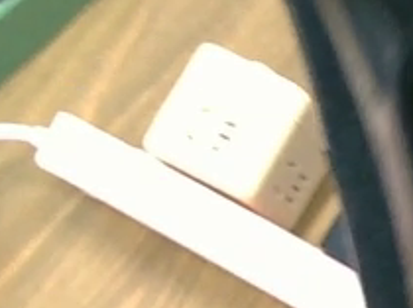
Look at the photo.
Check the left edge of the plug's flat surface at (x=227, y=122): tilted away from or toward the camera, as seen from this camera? Away.
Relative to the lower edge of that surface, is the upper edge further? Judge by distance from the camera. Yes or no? Yes.
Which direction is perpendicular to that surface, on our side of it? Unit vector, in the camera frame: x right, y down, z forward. x=-0.43, y=-0.38, z=-0.82
